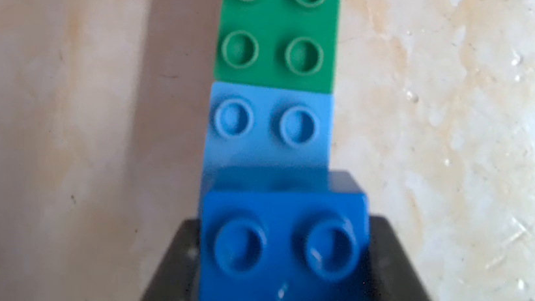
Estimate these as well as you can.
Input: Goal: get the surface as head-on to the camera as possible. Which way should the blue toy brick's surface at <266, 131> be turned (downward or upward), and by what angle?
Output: turn it 4 deg up
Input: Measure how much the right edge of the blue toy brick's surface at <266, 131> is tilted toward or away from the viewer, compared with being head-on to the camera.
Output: 3 deg toward
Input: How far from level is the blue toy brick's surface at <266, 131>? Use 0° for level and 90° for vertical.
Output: 5 deg
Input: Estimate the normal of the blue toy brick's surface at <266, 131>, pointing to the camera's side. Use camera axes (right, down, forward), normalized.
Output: [-0.06, 0.10, -0.99]
